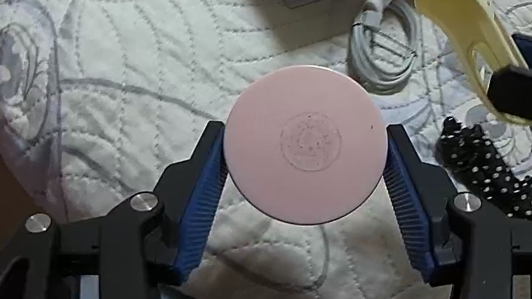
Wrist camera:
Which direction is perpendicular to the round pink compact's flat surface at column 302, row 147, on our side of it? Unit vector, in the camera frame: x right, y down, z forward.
(-0.02, -0.12, -0.99)

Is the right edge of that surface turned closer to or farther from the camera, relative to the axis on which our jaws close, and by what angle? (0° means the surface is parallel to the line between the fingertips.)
3 degrees farther from the camera

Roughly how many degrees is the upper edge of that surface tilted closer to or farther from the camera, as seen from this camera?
7 degrees farther from the camera

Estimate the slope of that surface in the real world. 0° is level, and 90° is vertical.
18 degrees

